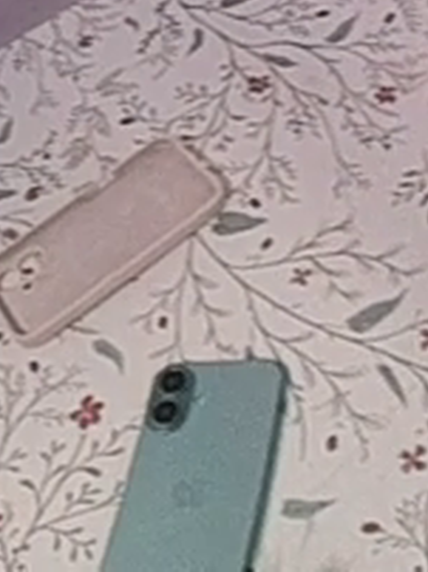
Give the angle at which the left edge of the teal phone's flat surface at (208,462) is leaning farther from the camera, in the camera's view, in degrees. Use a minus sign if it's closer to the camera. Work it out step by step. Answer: Normal (right, down, forward): x=-0.24, y=-0.54, z=-0.81
Result: 14
